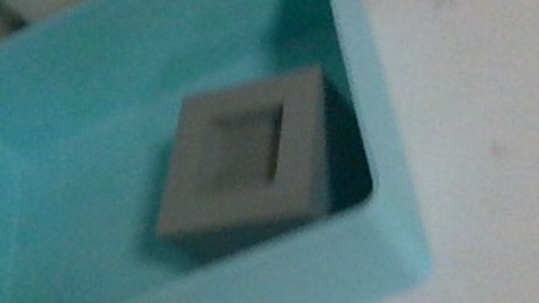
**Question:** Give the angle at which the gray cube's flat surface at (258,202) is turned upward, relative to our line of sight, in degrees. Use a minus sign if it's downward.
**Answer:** 30

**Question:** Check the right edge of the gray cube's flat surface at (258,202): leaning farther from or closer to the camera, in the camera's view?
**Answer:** Closer.

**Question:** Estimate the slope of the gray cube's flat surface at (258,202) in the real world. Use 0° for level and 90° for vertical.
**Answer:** 2°.

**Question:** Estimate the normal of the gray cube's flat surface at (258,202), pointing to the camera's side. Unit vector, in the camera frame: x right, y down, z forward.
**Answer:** x=-0.45, y=-0.49, z=-0.75

